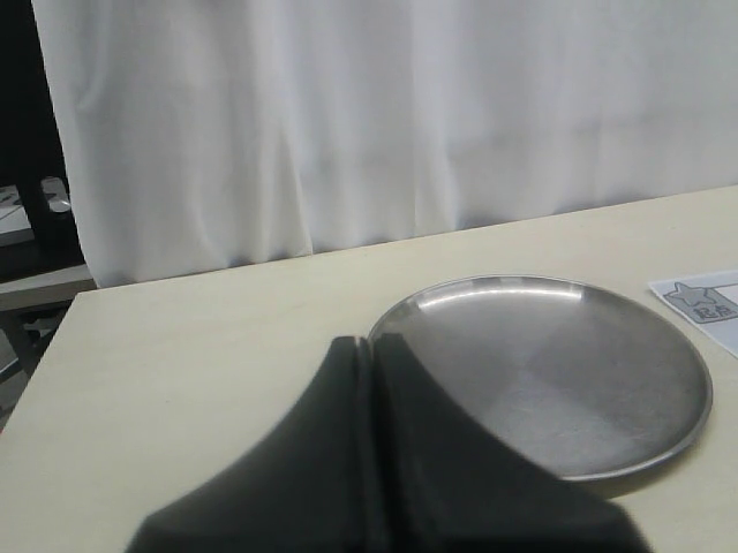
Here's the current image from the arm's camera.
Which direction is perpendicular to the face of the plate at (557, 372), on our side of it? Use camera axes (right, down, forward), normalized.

(-0.08, -0.88, -0.46)

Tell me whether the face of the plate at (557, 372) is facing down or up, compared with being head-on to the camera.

Up.

